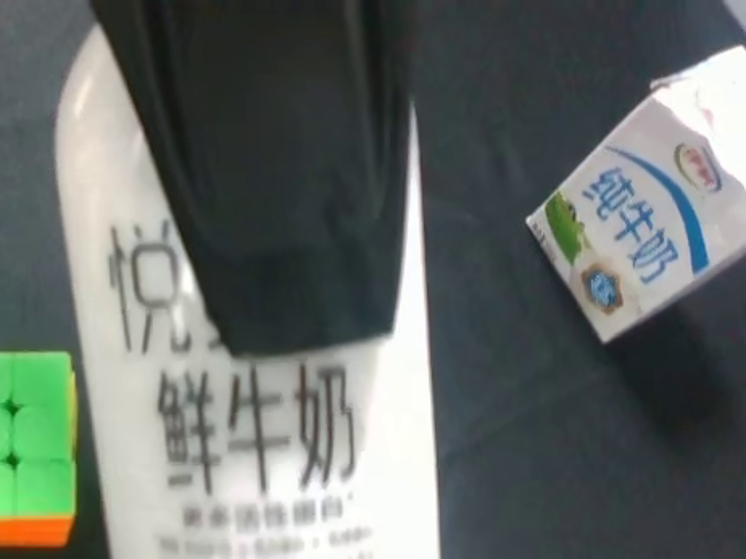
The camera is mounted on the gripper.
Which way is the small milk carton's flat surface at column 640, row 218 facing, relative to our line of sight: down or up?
down
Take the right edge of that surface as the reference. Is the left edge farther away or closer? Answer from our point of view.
farther away
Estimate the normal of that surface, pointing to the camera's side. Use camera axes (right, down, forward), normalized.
[-0.78, 0.38, -0.50]
